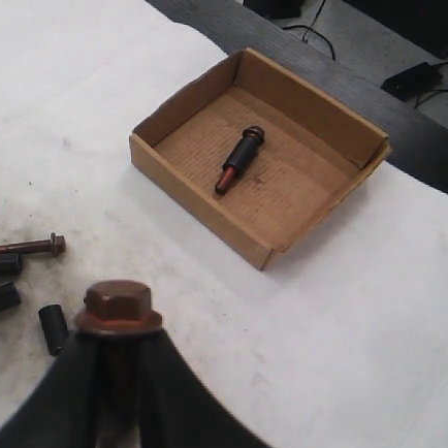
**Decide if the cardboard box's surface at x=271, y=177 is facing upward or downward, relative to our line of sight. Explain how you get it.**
Normal (right, down, forward): (0.17, -0.49, -0.86)
Result: up

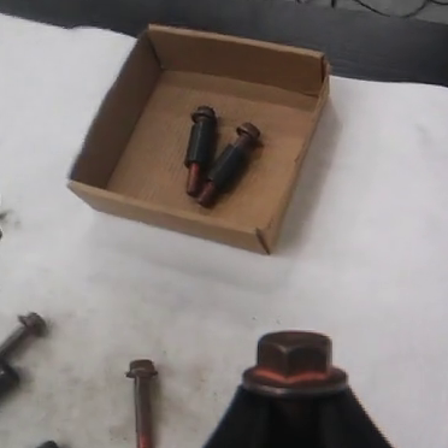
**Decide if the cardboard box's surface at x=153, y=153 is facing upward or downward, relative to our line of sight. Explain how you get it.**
Normal (right, down, forward): (-0.24, -0.44, -0.87)
Result: up

